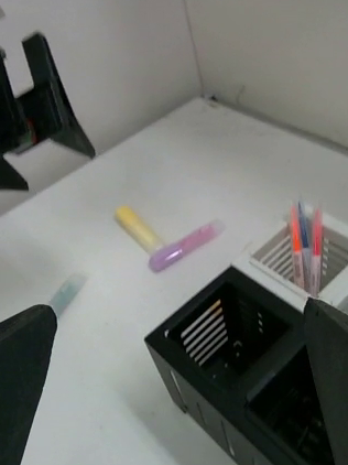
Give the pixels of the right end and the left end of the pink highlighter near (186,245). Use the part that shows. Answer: (222,224) and (149,266)
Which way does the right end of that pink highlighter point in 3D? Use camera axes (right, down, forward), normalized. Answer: x=0.82, y=-0.46, z=0.34
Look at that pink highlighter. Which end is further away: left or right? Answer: Right
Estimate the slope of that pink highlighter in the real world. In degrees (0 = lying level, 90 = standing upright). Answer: 4°
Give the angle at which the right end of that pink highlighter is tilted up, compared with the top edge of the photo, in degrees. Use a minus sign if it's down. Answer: 30
